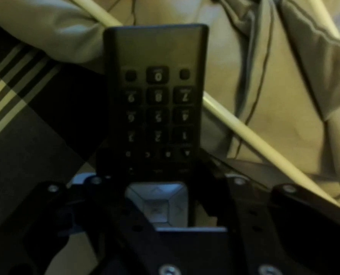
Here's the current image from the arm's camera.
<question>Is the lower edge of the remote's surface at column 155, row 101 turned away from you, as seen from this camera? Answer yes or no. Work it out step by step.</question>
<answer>Normal (right, down, forward): [0.19, 0.28, -0.94]
Result: Yes</answer>
